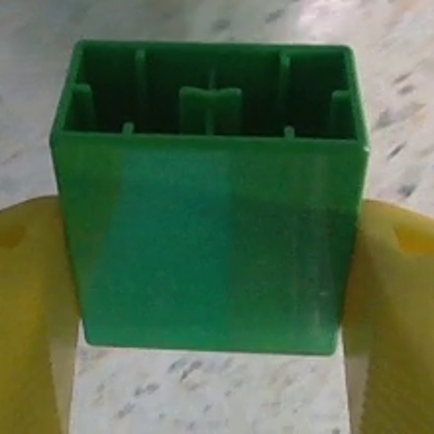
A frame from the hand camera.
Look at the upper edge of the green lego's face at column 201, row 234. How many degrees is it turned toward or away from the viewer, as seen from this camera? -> 50 degrees toward
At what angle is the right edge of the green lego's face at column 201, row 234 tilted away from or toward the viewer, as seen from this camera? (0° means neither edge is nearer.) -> 5 degrees toward
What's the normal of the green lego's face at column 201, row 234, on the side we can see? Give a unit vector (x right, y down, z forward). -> (-0.04, 0.75, -0.66)
